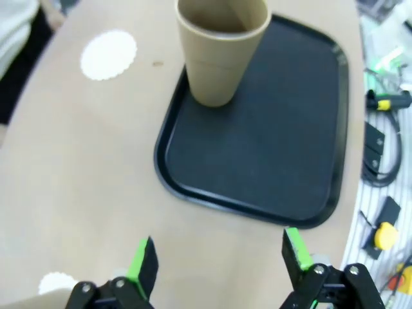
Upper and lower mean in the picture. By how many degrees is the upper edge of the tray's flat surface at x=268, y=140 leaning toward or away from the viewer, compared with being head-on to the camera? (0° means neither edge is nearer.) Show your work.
Normal (right, down, forward): [0.03, -0.21, -0.98]
Result: 16 deg away
